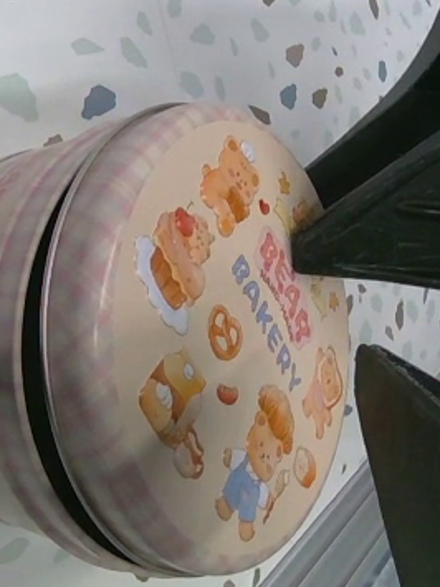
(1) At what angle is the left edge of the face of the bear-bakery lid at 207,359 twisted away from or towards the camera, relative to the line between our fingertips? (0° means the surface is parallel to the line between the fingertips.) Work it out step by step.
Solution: Normal (right, down, forward): [0.79, -0.07, -0.61]
Line between the fingertips: [1.00, 0.00, 0.05]
Result: 50° towards
